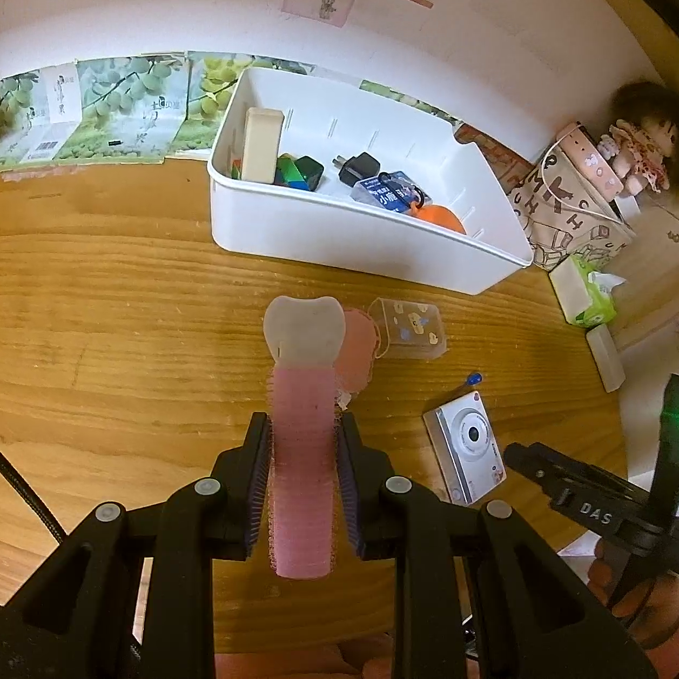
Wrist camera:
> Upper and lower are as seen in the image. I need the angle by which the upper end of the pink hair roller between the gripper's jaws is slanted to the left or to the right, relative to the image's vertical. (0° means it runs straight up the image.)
To the right by 1°
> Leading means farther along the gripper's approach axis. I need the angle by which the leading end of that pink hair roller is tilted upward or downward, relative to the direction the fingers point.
Upward by 73°
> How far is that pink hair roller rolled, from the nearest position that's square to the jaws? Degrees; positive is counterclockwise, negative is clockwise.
0
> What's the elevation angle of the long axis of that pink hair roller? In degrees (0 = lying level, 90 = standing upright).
23°
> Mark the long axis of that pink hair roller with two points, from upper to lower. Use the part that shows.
305,296 and 301,579
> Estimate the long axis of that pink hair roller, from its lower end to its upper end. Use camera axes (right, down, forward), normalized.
(0.01, -1.00, 0.02)
